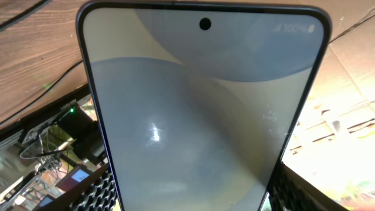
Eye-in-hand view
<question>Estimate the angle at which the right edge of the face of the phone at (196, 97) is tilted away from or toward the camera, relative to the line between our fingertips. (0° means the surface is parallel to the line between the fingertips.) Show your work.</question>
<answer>Normal (right, down, forward): x=-0.04, y=0.46, z=-0.89
Line between the fingertips: x=1.00, y=0.01, z=0.00
Result: toward the camera by 2 deg</answer>
